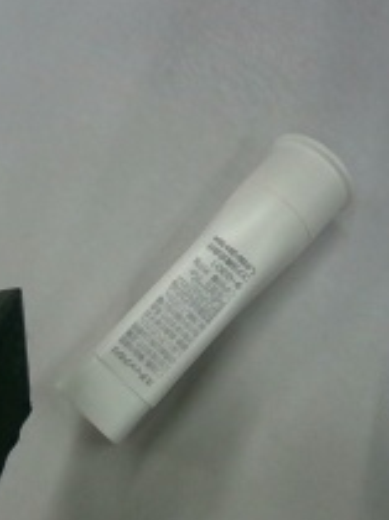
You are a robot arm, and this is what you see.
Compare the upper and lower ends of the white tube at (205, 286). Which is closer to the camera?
the lower end

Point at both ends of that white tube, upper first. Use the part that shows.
(329, 152) and (84, 418)

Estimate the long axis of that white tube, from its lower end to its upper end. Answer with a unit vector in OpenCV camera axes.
[0.67, -0.72, 0.21]

